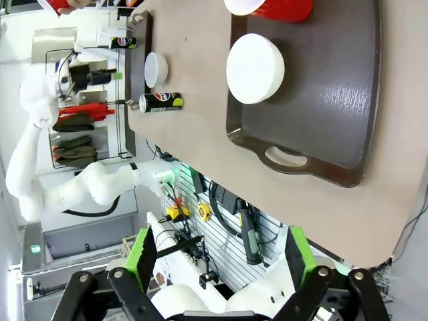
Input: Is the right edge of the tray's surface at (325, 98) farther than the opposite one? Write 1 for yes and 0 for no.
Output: 0
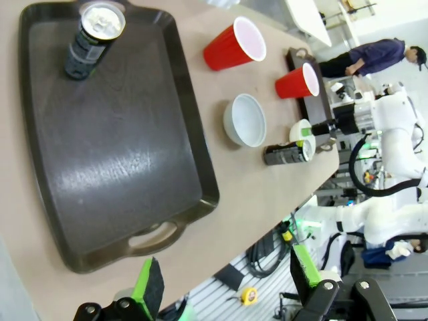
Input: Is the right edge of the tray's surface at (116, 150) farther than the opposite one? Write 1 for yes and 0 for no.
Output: 1
